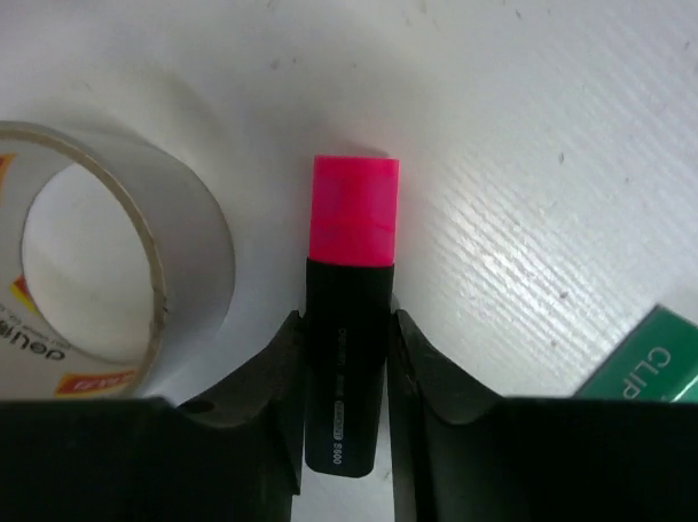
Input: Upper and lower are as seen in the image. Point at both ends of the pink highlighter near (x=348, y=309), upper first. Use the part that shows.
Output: (x=357, y=157) and (x=338, y=475)
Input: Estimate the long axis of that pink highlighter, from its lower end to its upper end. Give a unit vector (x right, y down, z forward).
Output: x=0.06, y=-0.98, z=-0.18
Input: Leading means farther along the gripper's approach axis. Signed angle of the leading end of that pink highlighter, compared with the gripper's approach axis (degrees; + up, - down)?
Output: 51
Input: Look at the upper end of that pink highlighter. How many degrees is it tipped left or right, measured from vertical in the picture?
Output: Right by 3°
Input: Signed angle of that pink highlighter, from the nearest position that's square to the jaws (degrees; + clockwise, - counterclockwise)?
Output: 5
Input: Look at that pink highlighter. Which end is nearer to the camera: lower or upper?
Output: Upper
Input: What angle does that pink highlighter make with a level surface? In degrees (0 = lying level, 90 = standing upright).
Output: 1°
